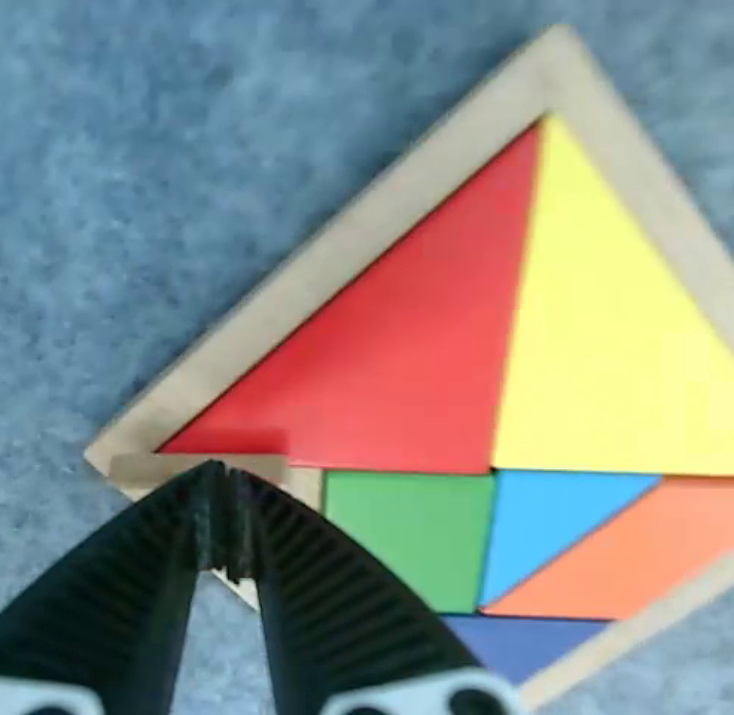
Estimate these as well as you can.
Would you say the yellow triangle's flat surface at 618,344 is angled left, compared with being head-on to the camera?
No.
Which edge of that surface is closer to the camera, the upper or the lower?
Upper.
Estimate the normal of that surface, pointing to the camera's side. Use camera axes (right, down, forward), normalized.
[0.15, 0.32, -0.94]
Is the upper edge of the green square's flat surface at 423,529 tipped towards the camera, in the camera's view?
Yes.
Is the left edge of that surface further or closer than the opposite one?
Closer.
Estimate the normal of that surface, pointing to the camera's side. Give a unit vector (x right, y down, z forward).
[0.13, 0.34, -0.93]
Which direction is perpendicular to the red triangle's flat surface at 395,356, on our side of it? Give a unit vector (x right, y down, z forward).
[0.13, 0.32, -0.94]
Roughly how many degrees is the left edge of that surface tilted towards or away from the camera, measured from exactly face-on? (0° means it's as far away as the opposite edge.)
10 deg towards.
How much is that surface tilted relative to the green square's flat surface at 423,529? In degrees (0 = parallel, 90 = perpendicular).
1 deg.
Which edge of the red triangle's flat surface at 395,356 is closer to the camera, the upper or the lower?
Upper.
